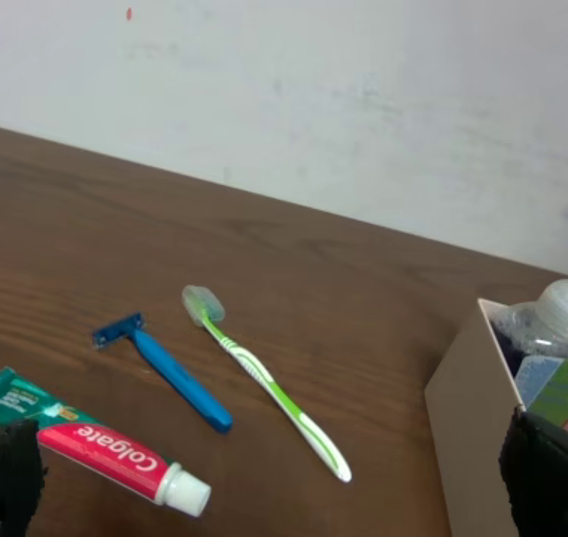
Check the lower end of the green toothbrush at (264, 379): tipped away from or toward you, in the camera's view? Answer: Toward.
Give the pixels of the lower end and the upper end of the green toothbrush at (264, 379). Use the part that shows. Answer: (351, 478) and (183, 288)
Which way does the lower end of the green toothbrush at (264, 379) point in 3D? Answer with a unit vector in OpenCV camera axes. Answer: [0.62, 0.54, -0.56]
